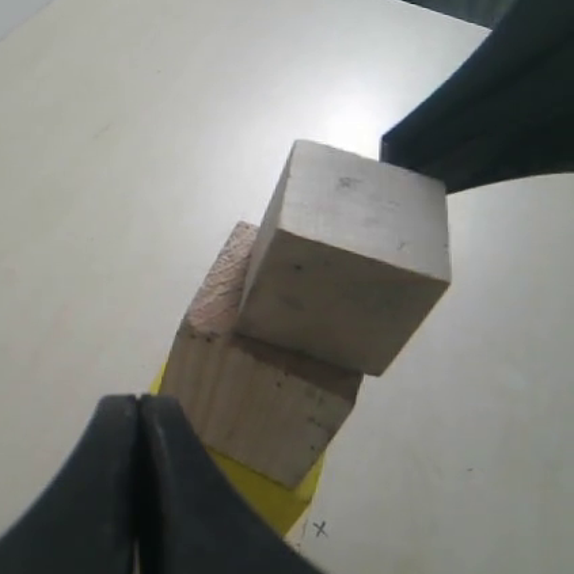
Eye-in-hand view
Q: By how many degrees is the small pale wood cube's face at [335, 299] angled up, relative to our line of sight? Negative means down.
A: -44
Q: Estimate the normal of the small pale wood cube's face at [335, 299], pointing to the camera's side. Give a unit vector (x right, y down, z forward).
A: [-0.15, 0.68, -0.72]
